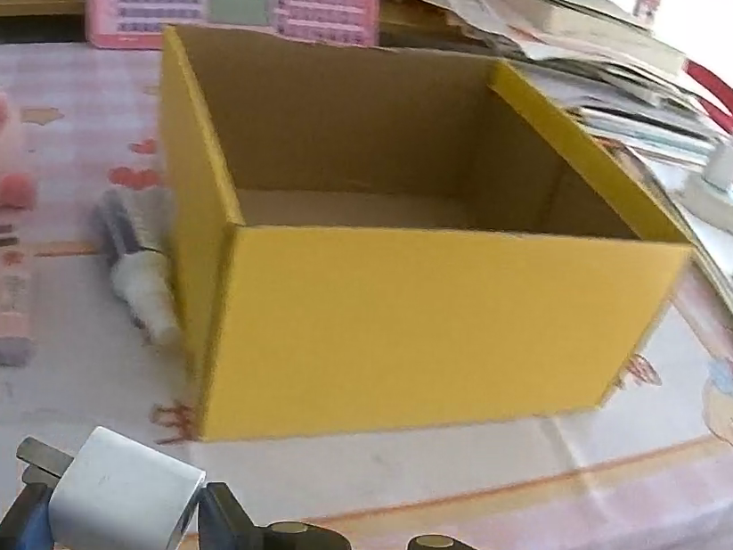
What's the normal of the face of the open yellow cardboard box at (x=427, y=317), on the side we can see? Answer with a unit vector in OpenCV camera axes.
[0.32, 0.64, -0.70]
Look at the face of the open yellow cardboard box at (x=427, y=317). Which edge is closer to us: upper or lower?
The upper edge.
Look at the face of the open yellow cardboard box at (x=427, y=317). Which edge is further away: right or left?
The right edge.
